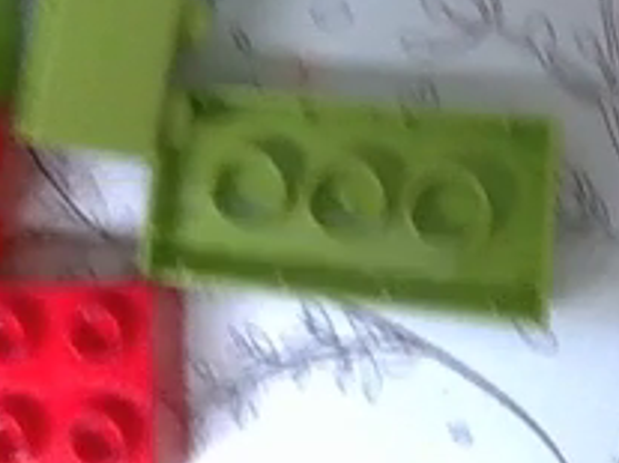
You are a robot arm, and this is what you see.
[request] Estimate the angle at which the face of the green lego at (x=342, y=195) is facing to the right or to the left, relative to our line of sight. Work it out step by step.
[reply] Normal (right, down, forward): (-0.19, -0.01, -0.98)
Result: Left by 9 degrees
